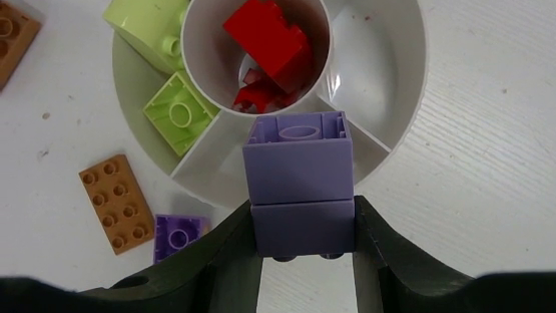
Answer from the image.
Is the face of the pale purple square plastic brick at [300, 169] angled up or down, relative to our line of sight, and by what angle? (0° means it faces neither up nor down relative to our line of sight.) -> down by 24°
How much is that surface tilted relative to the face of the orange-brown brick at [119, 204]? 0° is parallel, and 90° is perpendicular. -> 24°
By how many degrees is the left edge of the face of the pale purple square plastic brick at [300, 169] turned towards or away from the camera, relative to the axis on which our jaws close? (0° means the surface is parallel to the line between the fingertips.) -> 0°
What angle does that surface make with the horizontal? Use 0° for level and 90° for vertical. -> 21°
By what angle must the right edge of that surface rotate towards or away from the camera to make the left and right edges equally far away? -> turn it away from the camera by 3°
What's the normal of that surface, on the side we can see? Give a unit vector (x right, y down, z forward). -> [-0.11, 0.38, -0.92]
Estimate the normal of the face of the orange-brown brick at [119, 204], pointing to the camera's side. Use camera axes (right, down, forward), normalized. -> [-0.11, -0.02, -0.99]
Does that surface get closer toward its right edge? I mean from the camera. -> yes
